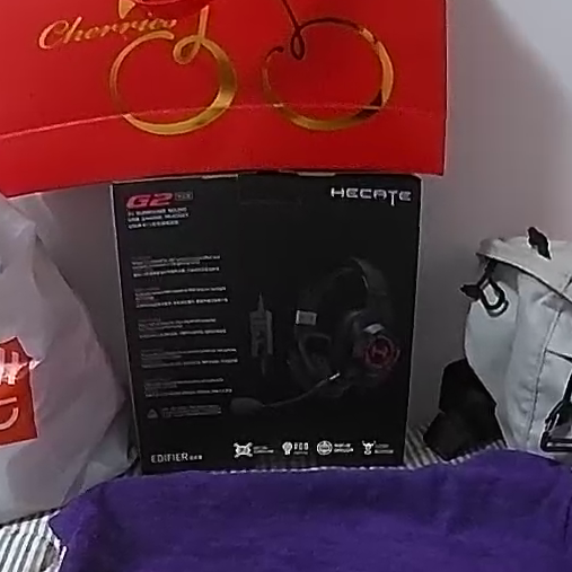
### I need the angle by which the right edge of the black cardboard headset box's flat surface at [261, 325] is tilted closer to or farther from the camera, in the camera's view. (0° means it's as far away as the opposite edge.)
3° farther from the camera

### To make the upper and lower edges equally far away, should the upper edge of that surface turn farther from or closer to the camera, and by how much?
turn it 16° farther from the camera

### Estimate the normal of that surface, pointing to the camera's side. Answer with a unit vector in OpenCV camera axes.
[0.08, 0.22, -0.97]

